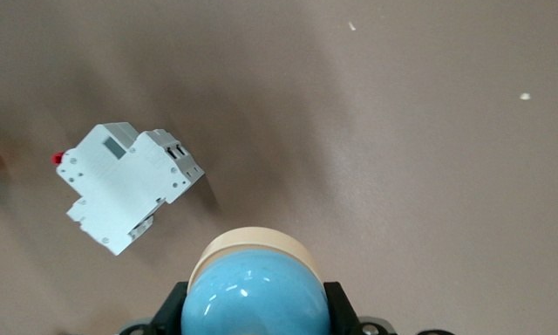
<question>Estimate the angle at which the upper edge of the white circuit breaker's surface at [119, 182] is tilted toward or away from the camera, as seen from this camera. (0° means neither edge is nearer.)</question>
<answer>13° toward the camera</answer>
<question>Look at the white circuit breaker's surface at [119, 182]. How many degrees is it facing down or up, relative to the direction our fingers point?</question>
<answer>4° down</answer>
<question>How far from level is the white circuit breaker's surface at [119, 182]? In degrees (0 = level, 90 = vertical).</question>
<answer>0°</answer>
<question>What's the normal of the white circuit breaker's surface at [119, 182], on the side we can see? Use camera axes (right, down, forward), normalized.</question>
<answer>(-0.03, 0.16, -0.99)</answer>
